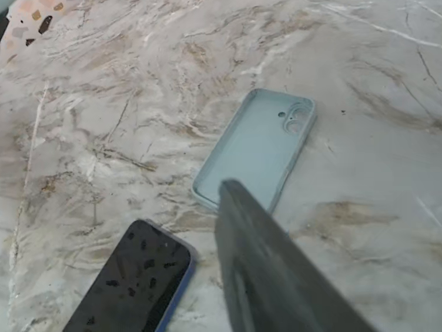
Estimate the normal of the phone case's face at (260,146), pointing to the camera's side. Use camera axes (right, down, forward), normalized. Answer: x=-0.24, y=-0.62, z=-0.74
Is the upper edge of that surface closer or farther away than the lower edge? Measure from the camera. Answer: Farther away
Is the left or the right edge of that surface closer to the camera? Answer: Right
